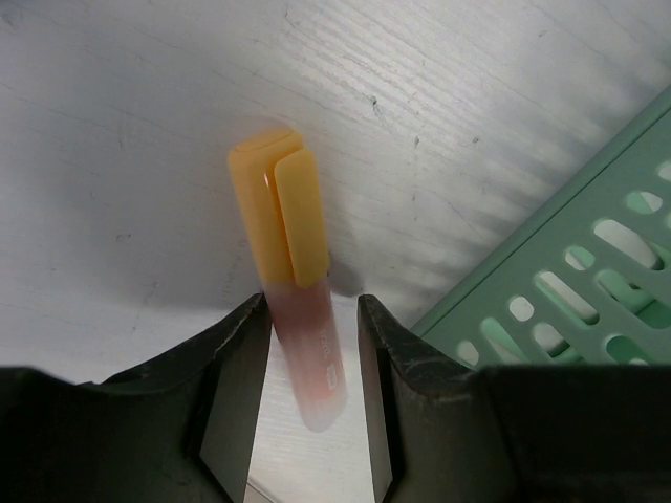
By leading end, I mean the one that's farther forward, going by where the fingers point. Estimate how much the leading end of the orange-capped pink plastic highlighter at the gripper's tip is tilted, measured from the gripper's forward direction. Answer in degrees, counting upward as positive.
72
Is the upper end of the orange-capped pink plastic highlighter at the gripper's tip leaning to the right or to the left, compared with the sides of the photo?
To the left
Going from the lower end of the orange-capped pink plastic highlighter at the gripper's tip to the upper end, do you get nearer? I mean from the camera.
Yes
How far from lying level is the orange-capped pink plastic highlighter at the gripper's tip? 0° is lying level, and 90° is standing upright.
1 degree
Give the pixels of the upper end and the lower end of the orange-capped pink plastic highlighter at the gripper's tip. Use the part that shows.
(266, 131) and (325, 429)
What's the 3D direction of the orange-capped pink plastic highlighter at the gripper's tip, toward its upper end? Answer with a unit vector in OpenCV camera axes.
(-0.11, -0.84, -0.53)
